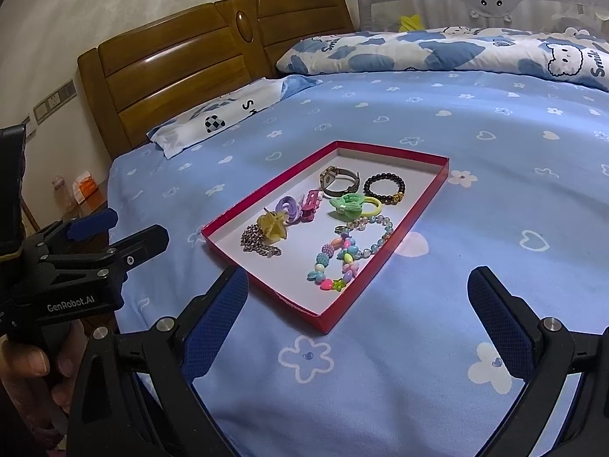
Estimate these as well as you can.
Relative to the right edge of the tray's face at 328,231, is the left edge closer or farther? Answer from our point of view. farther
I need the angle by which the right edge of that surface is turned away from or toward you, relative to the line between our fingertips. toward me by 9 degrees
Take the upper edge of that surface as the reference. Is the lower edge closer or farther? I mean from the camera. closer
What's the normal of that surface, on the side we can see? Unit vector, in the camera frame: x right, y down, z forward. (-0.26, -0.75, -0.60)
